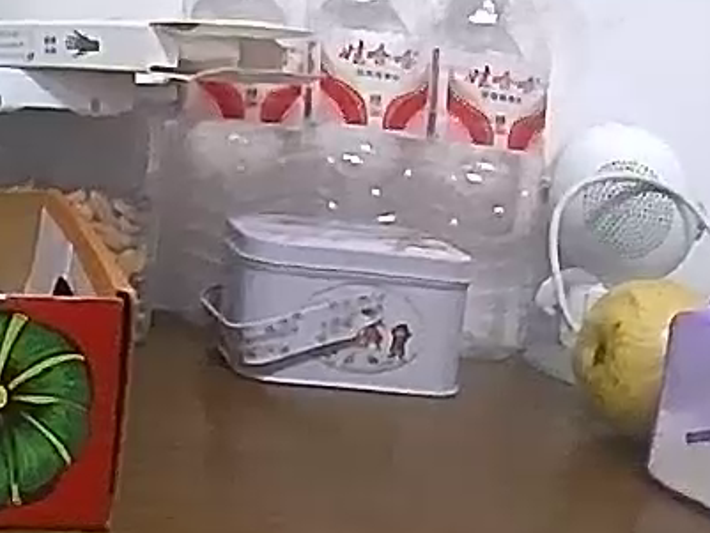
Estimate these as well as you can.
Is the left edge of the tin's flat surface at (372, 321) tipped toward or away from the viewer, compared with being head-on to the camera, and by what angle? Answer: toward by 18 degrees
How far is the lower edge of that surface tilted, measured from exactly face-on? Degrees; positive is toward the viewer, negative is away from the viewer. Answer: -11
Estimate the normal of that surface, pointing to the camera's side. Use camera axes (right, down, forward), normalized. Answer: [0.29, 0.15, -0.94]
